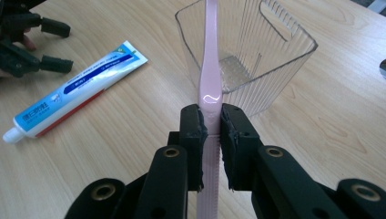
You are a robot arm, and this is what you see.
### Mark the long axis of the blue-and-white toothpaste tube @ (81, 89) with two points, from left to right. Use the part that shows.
(5, 141) and (140, 49)

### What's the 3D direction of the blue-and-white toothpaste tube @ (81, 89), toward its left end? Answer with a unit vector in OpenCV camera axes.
(-0.71, 0.63, -0.32)

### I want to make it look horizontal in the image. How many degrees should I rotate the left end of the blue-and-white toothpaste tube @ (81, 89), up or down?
turn it up by 34 deg

